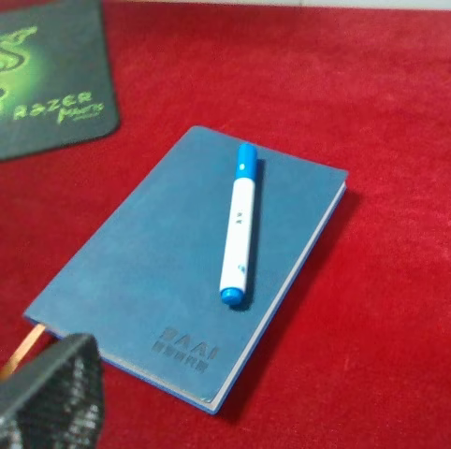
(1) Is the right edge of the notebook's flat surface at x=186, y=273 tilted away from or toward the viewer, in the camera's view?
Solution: toward
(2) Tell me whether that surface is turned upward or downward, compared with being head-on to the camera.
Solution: up
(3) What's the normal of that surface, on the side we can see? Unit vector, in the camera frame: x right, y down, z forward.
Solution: (-0.16, -0.63, -0.76)
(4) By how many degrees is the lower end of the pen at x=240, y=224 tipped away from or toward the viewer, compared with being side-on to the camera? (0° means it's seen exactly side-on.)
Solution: 39° toward
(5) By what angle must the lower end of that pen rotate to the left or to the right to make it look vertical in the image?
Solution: turn it 7° right
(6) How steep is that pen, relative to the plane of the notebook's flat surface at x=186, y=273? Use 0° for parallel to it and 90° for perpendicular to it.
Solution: 0°
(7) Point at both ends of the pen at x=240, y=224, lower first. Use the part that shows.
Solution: x=230, y=305 and x=249, y=143
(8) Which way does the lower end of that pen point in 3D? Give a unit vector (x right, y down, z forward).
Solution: (-0.11, 0.78, -0.62)
